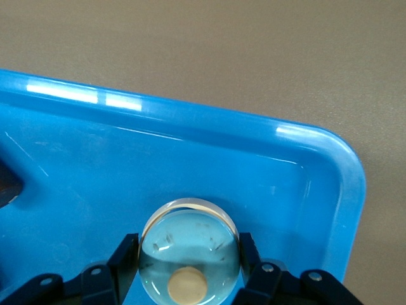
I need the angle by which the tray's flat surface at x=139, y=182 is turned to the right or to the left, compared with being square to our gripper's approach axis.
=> Left by 8°.
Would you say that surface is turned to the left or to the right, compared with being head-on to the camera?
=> Left.
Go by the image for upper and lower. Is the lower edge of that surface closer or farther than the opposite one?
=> Farther.
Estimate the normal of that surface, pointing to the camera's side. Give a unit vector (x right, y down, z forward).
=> [-0.14, 0.09, -0.99]
